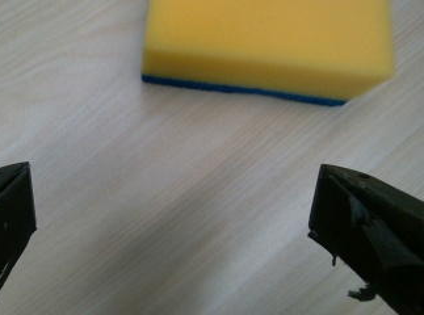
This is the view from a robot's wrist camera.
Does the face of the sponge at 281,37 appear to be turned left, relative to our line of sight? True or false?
False

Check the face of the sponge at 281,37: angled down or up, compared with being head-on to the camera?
Up

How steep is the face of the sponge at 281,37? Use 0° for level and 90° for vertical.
2°

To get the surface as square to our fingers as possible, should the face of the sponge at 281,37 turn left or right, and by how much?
Turn it left by 1°

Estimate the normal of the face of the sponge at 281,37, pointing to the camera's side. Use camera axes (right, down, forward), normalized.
x=0.24, y=-0.18, z=-0.95

